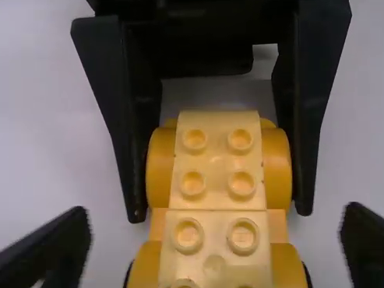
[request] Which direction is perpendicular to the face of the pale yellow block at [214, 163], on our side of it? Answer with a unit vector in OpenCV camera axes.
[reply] [-0.12, -0.46, -0.88]
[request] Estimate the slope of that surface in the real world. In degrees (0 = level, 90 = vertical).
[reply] 2°.
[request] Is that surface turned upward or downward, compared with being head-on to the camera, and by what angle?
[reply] 24° upward.
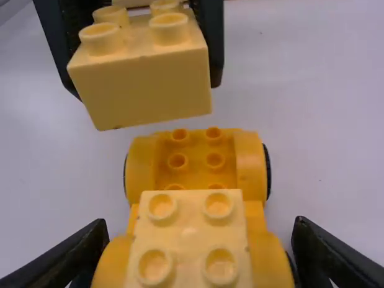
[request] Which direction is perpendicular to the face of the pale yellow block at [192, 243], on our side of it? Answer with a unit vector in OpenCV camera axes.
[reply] [-0.09, -0.71, -0.70]
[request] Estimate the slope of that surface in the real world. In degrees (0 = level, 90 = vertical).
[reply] 2°.
